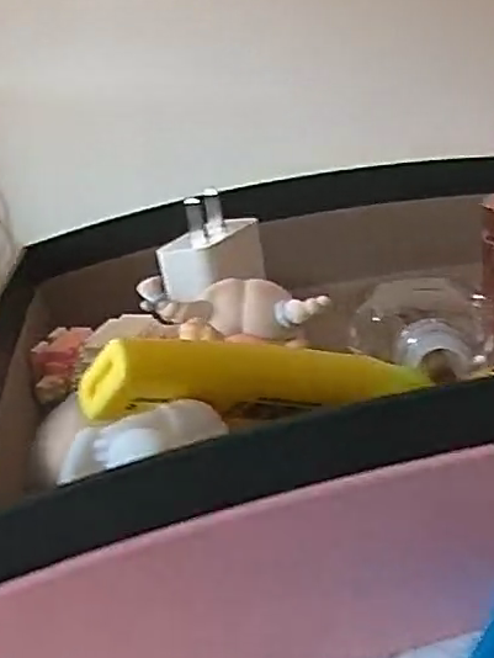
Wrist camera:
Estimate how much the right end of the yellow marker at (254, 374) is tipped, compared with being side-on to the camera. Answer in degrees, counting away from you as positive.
37
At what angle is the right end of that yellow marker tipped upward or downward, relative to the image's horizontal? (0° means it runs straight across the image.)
downward by 2°
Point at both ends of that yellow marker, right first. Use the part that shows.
(429, 385) and (79, 375)
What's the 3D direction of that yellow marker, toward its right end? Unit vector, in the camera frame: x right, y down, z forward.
[0.82, 0.08, 0.56]
